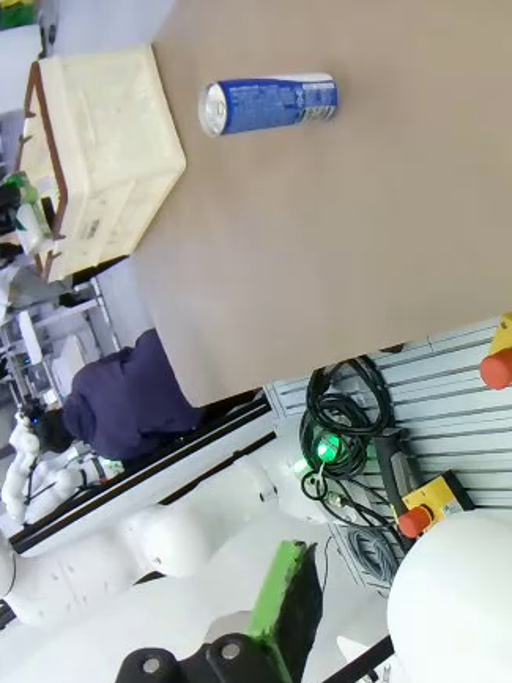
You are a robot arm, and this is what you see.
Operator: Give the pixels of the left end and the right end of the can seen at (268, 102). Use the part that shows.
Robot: (198, 111) and (337, 97)
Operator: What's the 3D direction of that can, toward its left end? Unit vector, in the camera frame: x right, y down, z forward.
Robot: [-0.86, 0.32, -0.39]
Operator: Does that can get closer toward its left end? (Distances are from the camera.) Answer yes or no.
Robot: Yes.
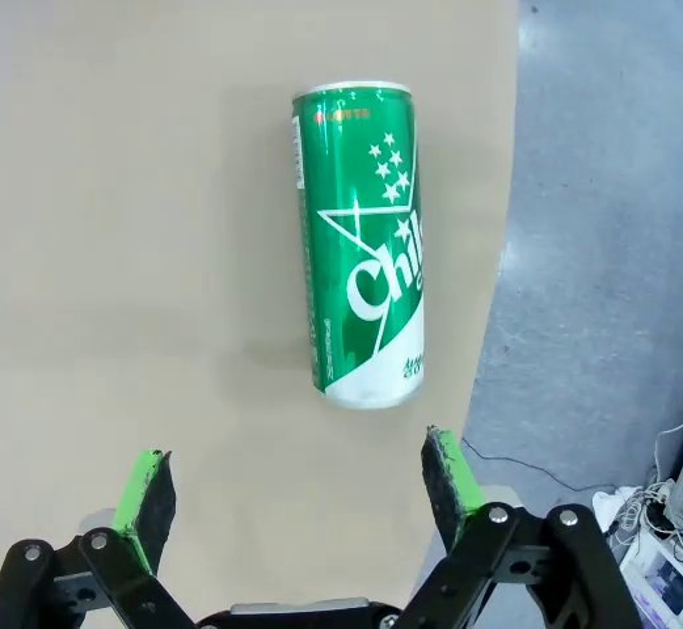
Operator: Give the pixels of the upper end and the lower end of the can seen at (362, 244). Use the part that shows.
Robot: (348, 81) and (372, 408)
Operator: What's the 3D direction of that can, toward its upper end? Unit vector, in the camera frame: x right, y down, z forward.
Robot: [-0.07, -0.97, -0.24]
